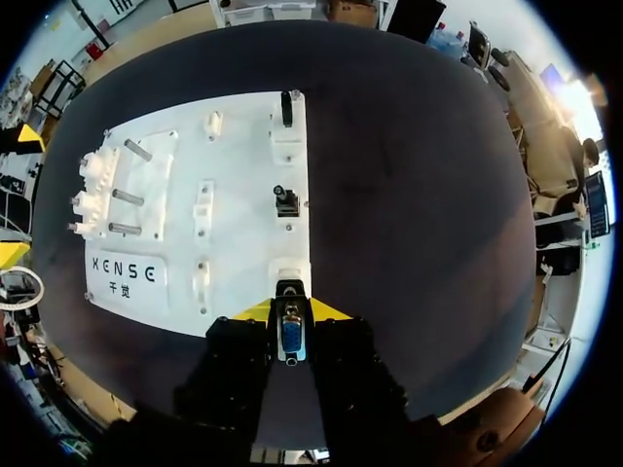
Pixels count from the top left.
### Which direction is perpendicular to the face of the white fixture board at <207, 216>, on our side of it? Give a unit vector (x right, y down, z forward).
x=0.09, y=-0.08, z=-0.99

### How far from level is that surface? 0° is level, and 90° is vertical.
1 degree

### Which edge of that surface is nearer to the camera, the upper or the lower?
the lower edge

